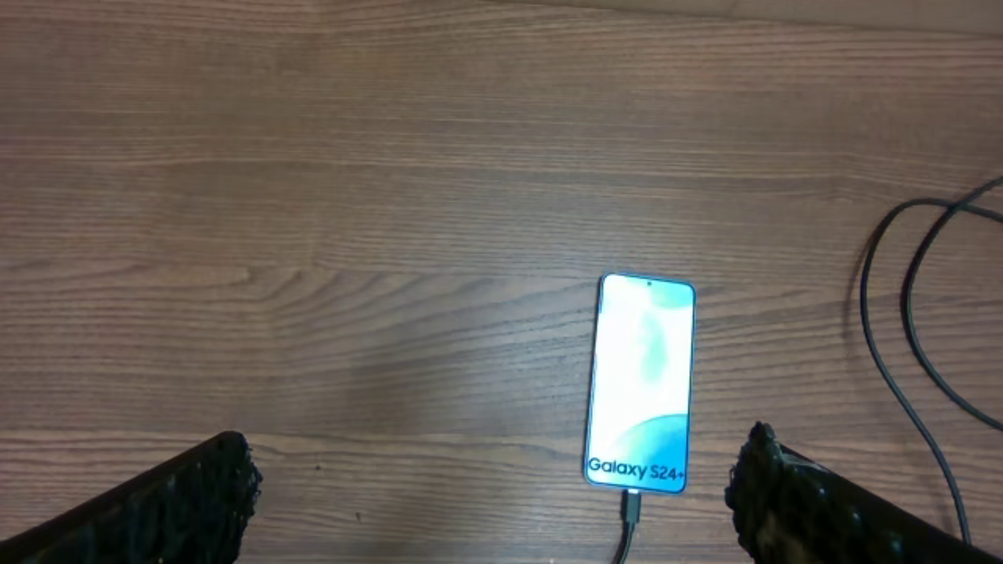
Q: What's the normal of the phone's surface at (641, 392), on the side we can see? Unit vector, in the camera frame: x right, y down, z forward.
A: (0.04, -0.22, -0.98)
